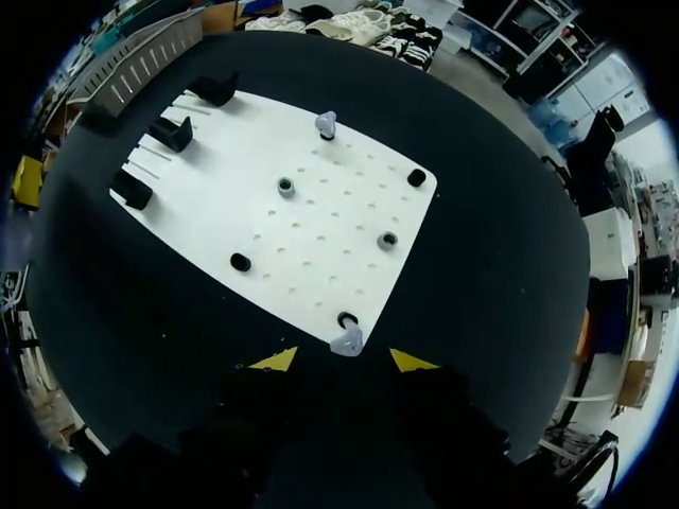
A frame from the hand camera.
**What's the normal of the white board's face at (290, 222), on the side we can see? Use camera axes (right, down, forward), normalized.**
(0.11, -0.16, -0.98)

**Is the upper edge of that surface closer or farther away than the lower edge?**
farther away

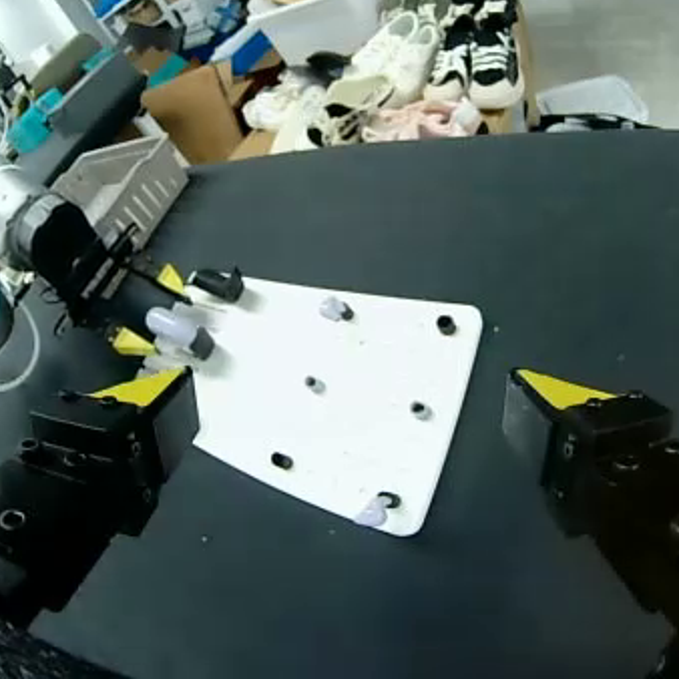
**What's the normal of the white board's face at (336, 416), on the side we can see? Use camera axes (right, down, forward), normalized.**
(-0.42, -0.42, -0.81)

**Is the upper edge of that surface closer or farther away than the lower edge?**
farther away

